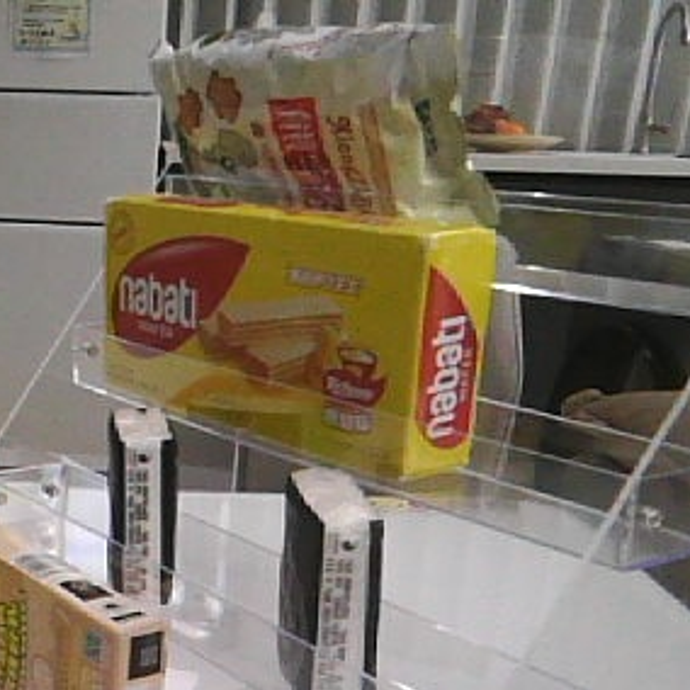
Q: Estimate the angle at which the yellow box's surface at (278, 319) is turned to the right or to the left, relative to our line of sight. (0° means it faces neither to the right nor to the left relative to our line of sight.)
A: 47 degrees to the left
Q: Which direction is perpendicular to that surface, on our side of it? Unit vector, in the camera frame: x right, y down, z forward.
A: [-0.69, 0.09, -0.72]
